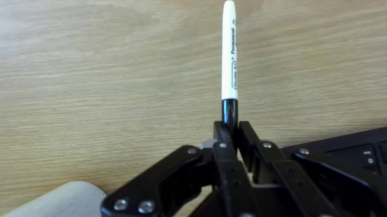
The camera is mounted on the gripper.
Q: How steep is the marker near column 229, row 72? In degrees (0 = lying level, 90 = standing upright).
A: 17 degrees
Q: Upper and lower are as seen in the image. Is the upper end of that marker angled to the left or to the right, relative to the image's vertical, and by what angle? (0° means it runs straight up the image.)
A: 1 degree left
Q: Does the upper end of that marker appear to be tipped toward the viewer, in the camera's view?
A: no
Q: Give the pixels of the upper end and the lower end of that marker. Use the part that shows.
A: column 227, row 0 and column 230, row 137
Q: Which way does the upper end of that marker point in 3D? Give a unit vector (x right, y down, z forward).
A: (0.00, -0.99, 0.16)
